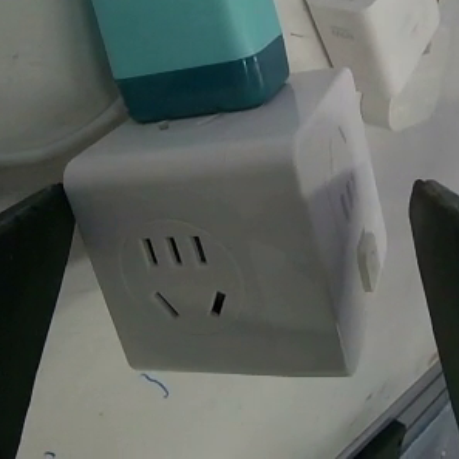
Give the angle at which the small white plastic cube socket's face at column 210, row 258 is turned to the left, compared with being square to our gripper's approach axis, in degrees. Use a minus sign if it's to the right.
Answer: 17
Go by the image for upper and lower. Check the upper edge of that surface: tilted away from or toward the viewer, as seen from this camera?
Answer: Toward the viewer.
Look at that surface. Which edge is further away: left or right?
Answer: The left edge.
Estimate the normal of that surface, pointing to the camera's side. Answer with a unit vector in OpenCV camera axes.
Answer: x=-0.30, y=0.49, z=-0.81
